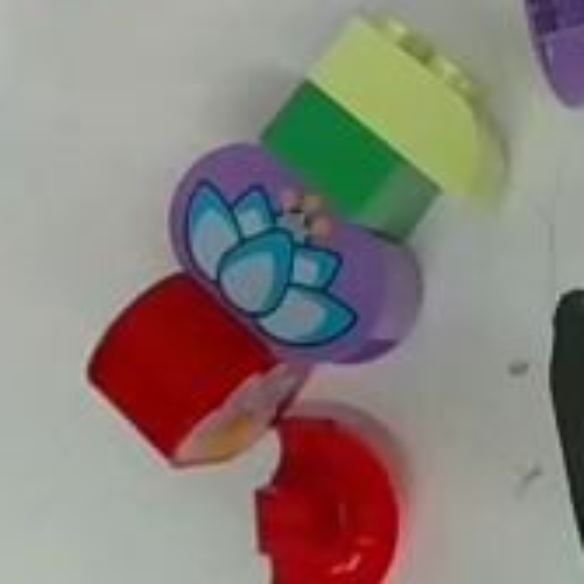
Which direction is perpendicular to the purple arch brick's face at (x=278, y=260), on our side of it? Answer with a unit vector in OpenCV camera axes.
(-0.33, -0.05, -0.94)
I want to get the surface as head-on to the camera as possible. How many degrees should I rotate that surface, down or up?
Turn it 4 deg down
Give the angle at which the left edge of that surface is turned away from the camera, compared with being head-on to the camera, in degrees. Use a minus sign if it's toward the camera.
20
